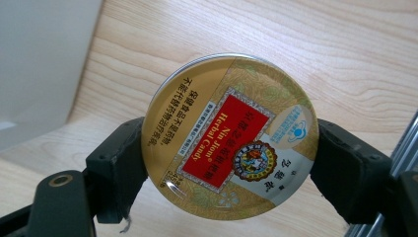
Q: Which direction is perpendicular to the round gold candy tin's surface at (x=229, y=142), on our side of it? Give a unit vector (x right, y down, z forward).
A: (0.01, 0.30, -0.95)
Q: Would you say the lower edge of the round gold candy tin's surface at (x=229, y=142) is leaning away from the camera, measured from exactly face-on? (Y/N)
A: Y
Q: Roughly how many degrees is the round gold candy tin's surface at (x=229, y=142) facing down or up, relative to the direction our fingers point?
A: 0 degrees
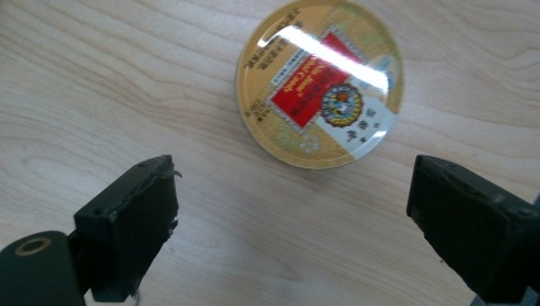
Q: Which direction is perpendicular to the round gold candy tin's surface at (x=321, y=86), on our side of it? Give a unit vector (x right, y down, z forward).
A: (0.05, 0.17, -0.98)
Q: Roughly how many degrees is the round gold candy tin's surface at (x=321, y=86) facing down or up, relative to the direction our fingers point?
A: 8 degrees up
